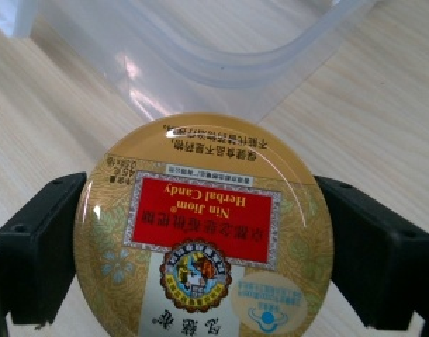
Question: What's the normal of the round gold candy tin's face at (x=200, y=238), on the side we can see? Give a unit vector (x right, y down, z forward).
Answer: (0.13, -0.20, -0.97)

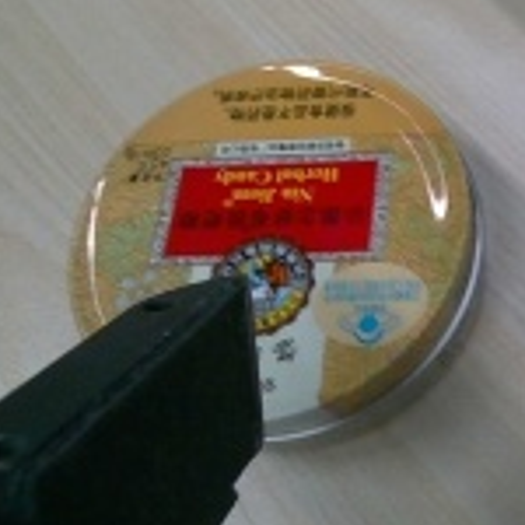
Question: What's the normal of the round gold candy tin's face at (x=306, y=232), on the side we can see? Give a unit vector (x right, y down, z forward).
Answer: (-0.36, -0.40, -0.84)

